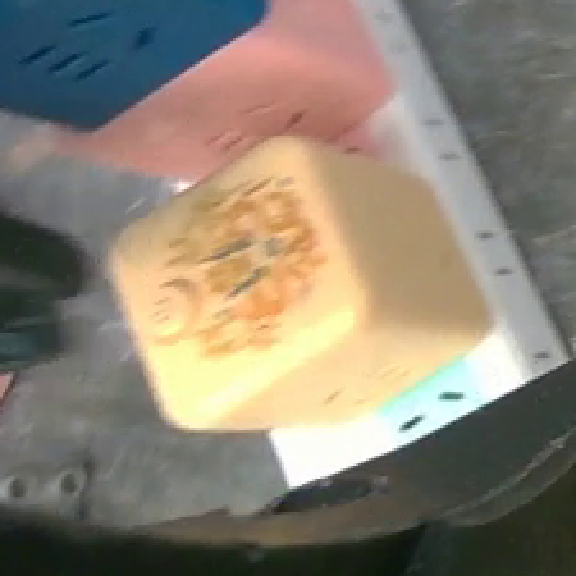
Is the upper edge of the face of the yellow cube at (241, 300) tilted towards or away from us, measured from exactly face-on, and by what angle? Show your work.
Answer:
Normal (right, down, forward): (-0.63, -0.12, -0.77)
Result: away from us by 9°
